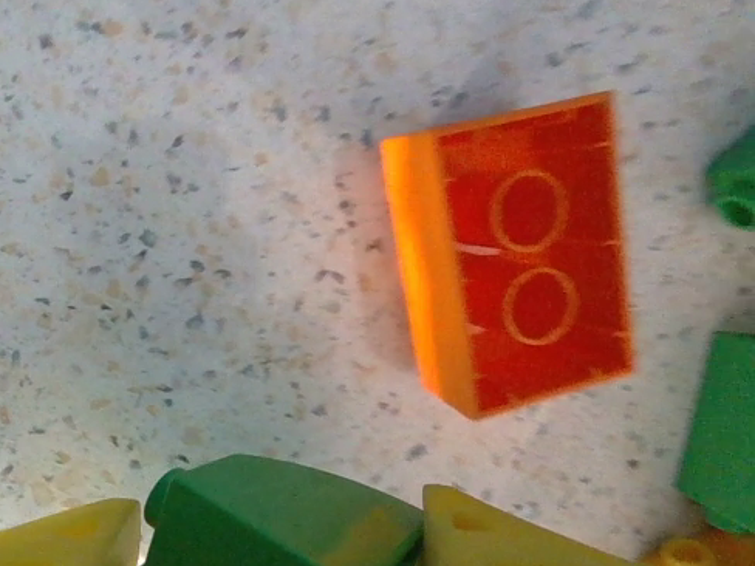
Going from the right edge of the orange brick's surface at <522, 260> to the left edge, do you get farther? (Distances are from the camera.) no
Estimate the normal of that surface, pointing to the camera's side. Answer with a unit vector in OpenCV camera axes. [0.37, 0.13, -0.92]
